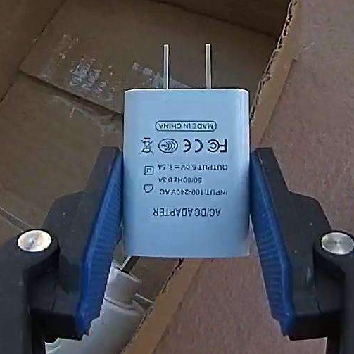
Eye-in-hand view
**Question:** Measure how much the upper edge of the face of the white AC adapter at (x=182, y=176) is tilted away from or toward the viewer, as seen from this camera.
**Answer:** 1° toward

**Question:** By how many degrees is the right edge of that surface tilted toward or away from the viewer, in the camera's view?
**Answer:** 2° toward

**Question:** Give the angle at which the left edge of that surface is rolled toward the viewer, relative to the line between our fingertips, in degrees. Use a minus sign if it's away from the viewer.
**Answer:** -2

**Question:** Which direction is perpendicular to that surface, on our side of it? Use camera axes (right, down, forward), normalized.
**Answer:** x=-0.04, y=0.02, z=-1.00

